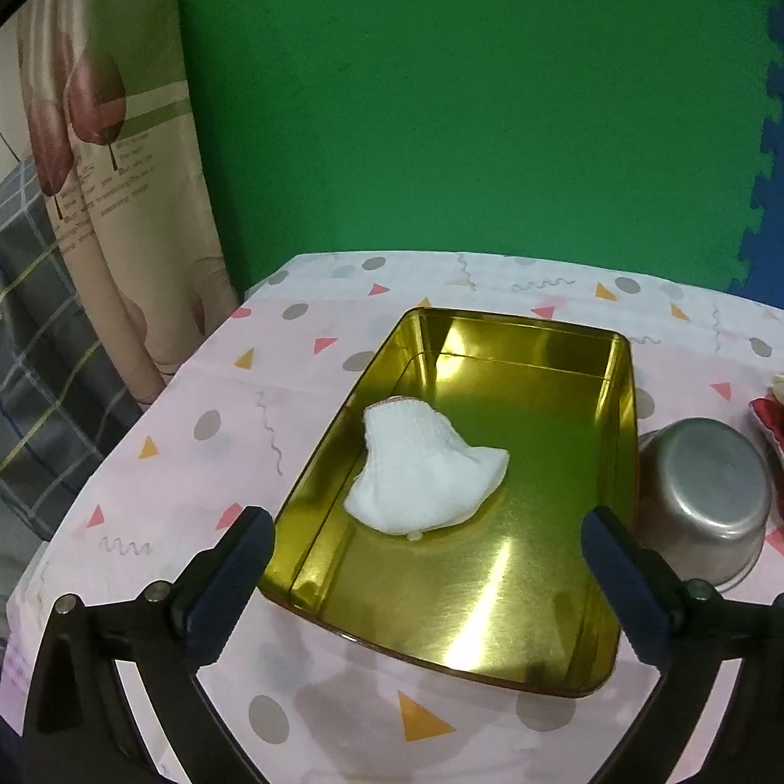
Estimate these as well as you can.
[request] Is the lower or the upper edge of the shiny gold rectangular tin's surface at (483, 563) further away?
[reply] the upper edge
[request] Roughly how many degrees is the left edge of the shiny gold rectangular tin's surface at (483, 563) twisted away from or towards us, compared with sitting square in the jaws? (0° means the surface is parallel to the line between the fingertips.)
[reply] away from us by 7°
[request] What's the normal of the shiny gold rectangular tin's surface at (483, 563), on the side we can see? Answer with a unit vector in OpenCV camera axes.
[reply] [-0.18, -0.69, -0.70]
